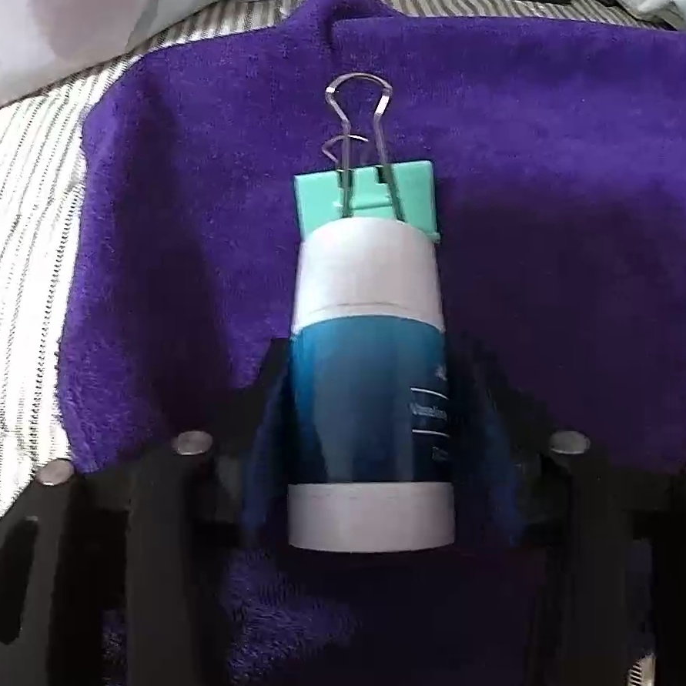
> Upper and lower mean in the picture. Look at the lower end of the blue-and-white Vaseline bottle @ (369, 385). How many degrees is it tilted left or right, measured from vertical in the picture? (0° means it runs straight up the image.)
4 deg right
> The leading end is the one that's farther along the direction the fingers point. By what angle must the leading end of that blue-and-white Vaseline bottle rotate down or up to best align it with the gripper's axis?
turn it 43 deg down
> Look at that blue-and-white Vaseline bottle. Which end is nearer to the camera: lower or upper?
the lower end
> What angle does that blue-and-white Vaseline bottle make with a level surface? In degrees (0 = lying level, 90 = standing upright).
2 deg
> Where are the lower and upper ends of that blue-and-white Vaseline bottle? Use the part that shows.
(383, 552) and (358, 217)
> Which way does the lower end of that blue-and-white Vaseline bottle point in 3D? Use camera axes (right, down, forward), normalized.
x=0.05, y=0.95, z=-0.31
